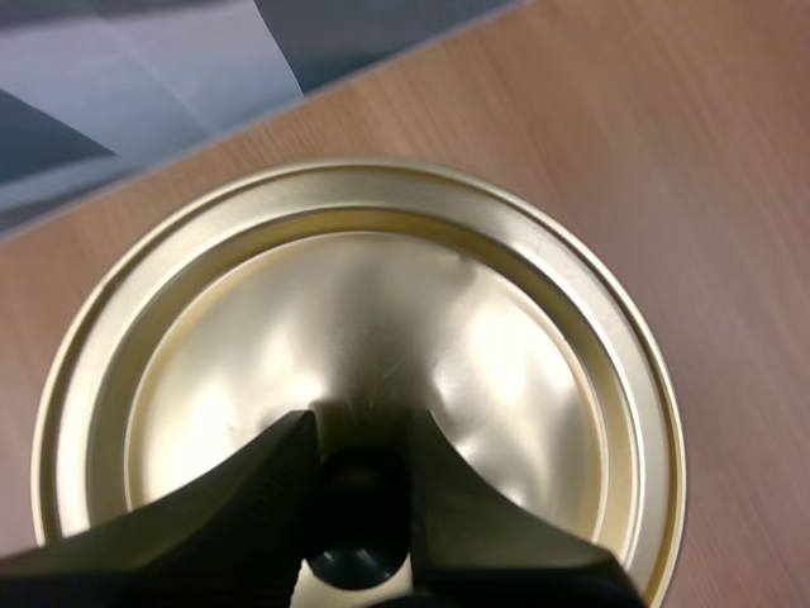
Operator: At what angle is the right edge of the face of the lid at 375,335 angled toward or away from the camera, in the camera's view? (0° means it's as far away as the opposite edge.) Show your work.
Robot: Normal (right, down, forward): x=-0.01, y=-0.06, z=-1.00
Result: Toward by 4 deg.
